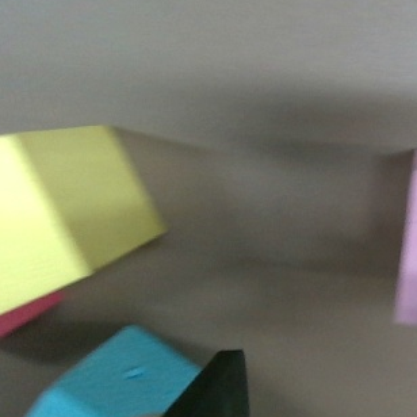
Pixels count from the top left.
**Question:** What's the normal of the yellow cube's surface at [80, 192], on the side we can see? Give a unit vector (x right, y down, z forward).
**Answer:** [0.80, -0.38, -0.46]

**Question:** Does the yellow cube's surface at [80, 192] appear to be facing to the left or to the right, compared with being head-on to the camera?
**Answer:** right

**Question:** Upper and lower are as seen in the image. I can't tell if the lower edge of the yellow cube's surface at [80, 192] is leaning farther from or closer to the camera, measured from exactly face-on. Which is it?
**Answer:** closer

